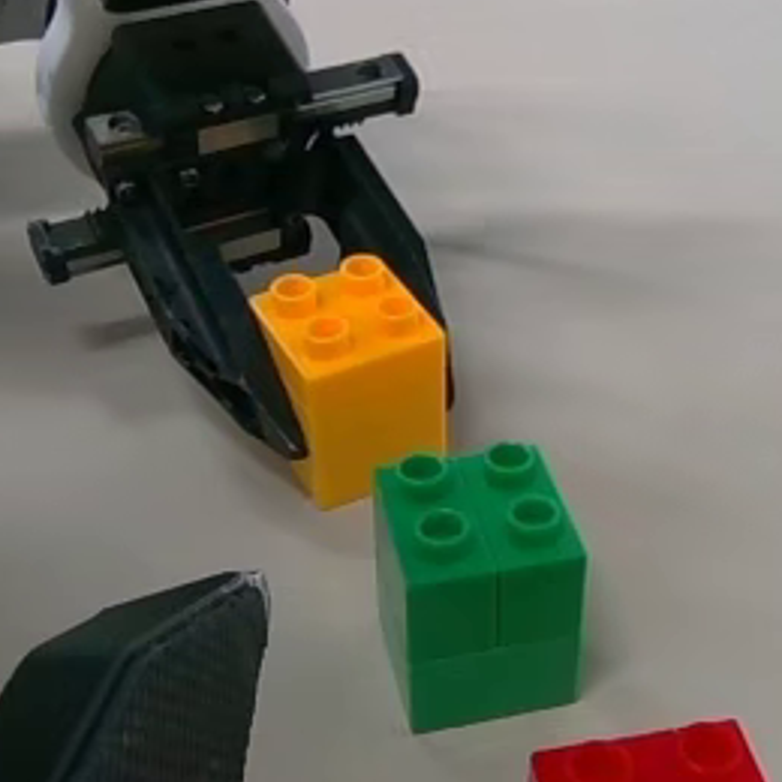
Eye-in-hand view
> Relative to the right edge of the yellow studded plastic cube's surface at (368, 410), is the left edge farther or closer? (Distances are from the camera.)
closer
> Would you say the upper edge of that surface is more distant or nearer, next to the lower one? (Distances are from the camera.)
nearer
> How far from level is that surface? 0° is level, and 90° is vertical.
89°
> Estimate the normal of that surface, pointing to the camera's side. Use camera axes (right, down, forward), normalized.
(0.36, 0.55, -0.76)
